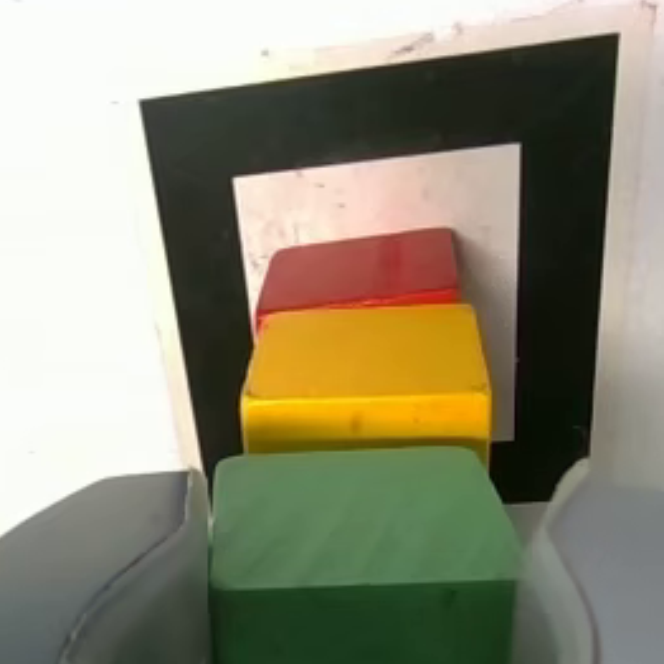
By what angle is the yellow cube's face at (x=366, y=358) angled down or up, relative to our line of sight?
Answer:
65° up
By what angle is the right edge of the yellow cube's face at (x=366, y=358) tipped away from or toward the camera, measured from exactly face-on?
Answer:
7° toward
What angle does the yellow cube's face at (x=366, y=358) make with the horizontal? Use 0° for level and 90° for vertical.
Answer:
88°
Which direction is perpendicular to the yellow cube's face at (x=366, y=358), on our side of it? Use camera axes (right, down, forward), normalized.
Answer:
(-0.07, -0.92, -0.39)
